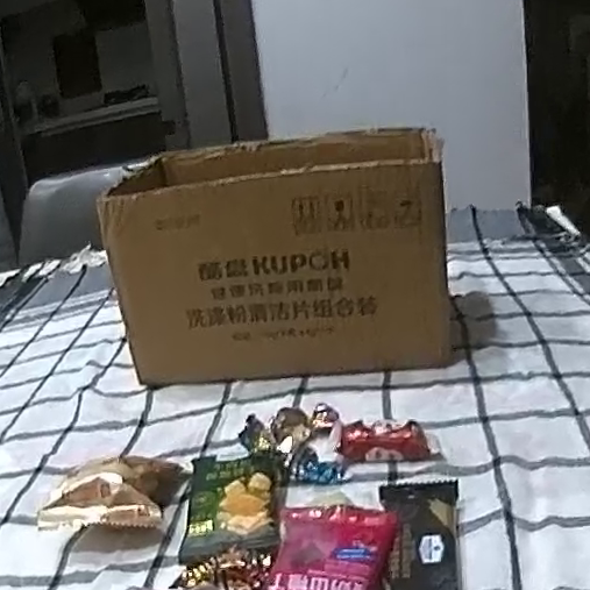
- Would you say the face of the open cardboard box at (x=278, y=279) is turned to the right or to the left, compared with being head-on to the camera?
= To the left
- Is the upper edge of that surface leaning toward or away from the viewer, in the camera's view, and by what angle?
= 23 degrees toward the viewer
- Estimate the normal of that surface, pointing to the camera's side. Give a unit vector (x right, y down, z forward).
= [-0.14, 0.40, -0.91]
